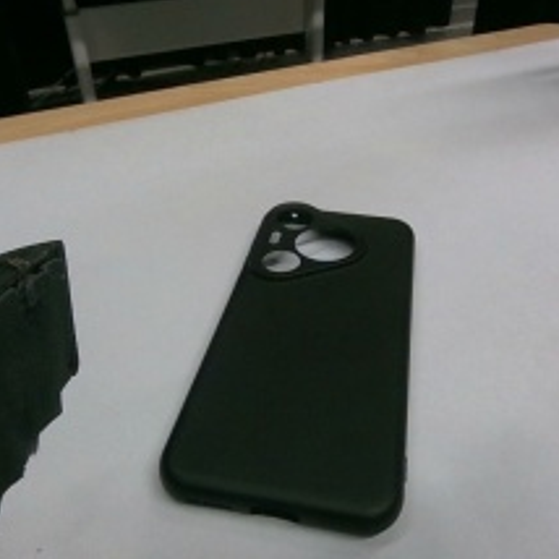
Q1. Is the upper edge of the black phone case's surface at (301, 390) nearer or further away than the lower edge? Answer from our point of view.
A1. further away

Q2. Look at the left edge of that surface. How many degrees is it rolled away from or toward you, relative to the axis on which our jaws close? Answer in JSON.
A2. {"direction": "none", "degrees": 0}

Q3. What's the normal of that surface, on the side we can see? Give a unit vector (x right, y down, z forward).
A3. (-0.01, -0.77, -0.64)

